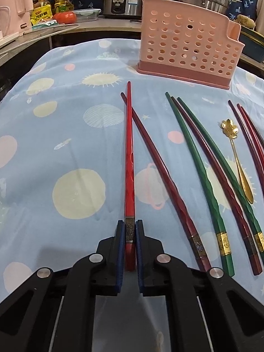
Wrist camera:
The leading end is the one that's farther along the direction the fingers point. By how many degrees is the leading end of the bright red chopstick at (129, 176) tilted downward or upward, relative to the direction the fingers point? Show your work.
Ends: upper (128, 81); lower (130, 271)
Axis, lower to upper (right, down, forward): (-0.01, -0.83, 0.56)
Fingers: (-0.02, -0.24, 0.97)
Result: up by 42°
